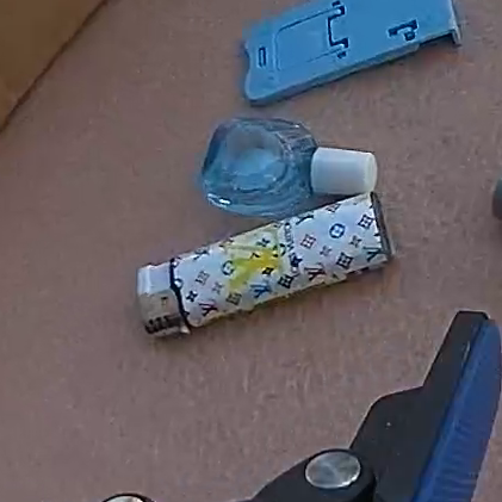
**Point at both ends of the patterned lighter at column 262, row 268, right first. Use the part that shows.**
column 387, row 224 and column 139, row 311

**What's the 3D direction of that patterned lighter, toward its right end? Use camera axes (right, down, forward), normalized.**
[0.89, -0.31, -0.34]

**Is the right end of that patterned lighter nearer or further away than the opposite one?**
nearer

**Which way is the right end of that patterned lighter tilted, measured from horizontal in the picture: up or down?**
up

